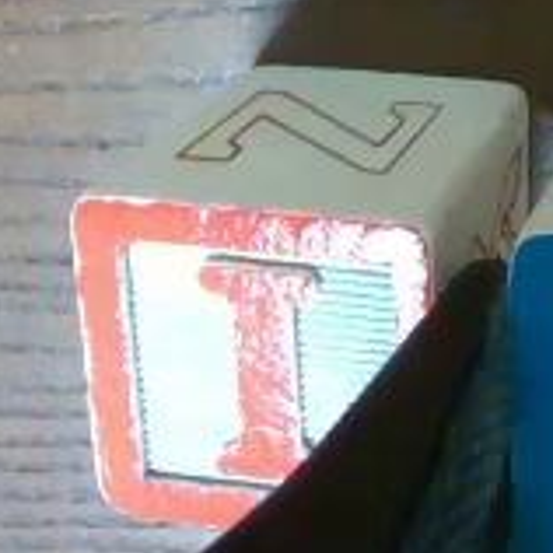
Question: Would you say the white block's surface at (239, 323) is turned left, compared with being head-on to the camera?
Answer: Yes

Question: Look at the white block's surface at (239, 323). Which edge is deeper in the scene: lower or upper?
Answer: The lower edge

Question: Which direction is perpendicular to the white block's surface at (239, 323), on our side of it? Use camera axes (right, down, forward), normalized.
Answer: (-0.41, 0.45, -0.80)

